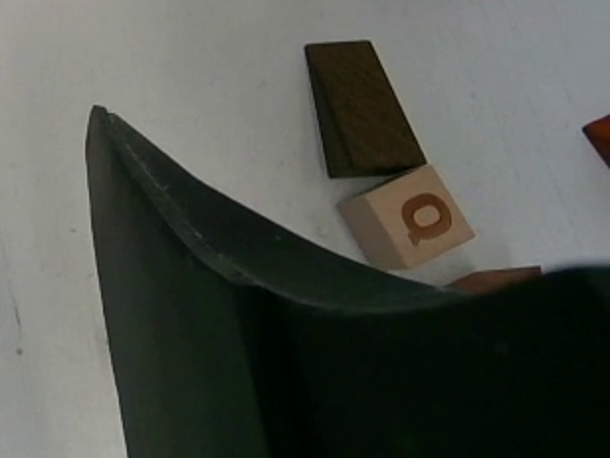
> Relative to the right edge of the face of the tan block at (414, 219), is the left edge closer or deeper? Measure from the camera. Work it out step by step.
Normal (right, down, forward): [0.33, -0.11, -0.94]
Result: closer
